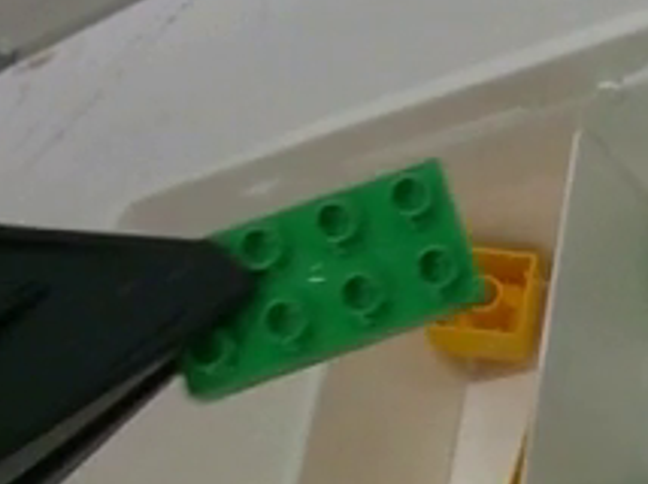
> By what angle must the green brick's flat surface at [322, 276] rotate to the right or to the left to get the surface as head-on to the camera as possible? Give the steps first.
Normal (right, down, forward): x=-0.19, y=-0.33, z=-0.93
Result: turn it 12 degrees to the right
